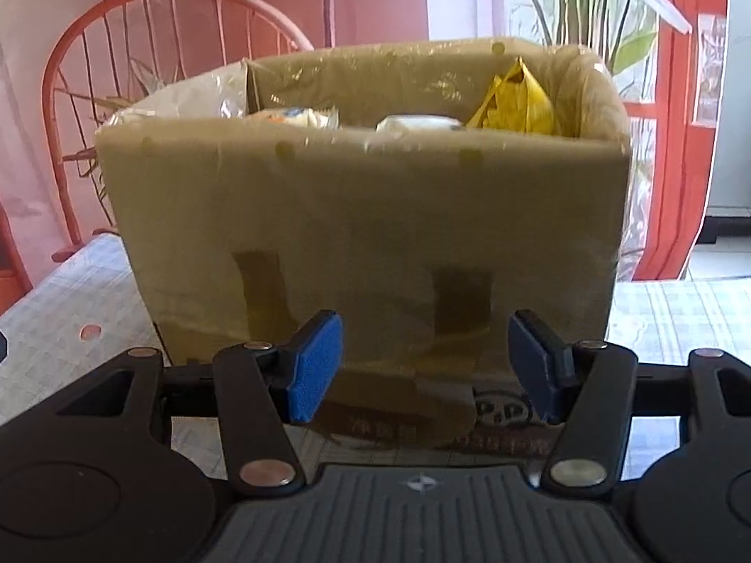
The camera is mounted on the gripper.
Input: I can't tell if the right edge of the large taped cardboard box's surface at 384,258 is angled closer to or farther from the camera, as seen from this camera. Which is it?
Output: closer
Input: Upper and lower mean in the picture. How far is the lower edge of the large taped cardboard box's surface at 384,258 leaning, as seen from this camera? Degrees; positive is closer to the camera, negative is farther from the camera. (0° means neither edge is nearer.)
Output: -33
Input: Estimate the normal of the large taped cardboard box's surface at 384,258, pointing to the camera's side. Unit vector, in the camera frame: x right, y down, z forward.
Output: [-0.29, 0.56, -0.77]
